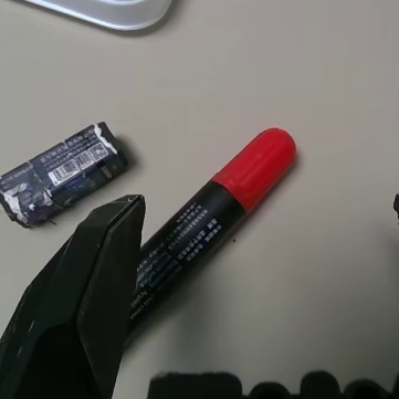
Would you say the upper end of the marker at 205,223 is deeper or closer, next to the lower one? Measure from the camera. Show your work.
Ends: upper 288,133; lower 116,317
Axis, lower to upper (right, down, forward): [0.67, -0.71, 0.22]
Result: Deeper.
